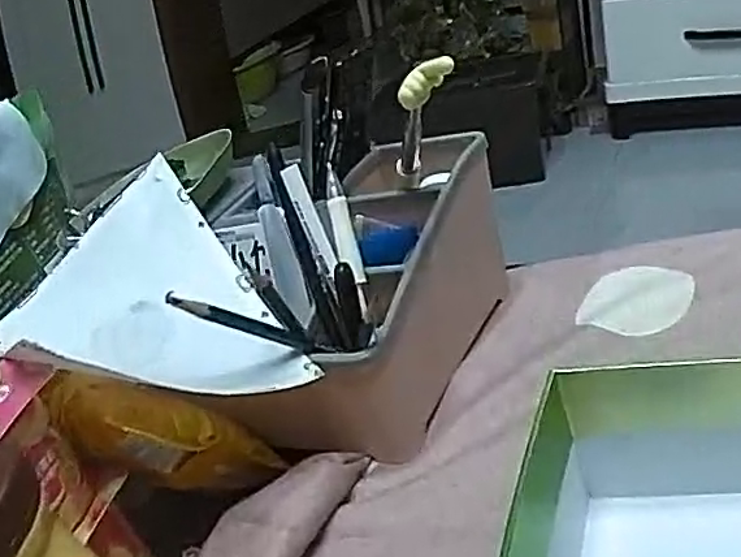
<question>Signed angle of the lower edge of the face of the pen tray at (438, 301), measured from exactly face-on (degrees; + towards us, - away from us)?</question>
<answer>-3</answer>
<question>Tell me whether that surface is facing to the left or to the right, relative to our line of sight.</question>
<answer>Right.</answer>
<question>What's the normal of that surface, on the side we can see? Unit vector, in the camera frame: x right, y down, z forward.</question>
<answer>x=0.85, y=0.01, z=-0.53</answer>
